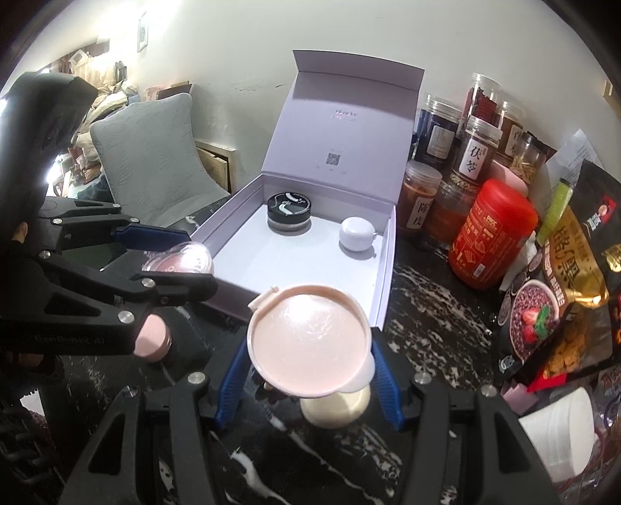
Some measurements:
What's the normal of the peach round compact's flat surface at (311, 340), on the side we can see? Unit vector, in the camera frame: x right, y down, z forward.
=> [0.01, -0.67, -0.74]
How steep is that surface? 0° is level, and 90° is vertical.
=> 7 degrees
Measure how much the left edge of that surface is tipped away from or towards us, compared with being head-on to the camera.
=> 1 degree towards
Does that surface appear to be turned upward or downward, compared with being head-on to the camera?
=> up
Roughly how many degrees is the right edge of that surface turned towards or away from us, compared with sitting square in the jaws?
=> 0 degrees
